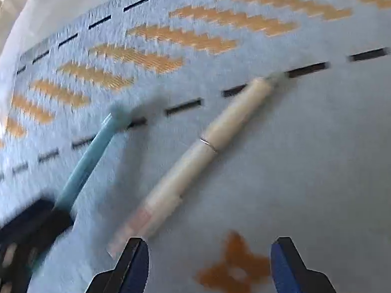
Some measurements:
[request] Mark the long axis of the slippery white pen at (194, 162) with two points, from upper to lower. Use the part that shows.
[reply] (276, 69) and (113, 257)
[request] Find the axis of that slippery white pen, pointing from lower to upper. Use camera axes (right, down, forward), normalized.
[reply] (0.65, -0.75, -0.05)
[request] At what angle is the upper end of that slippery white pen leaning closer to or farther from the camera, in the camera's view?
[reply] 7 deg closer.
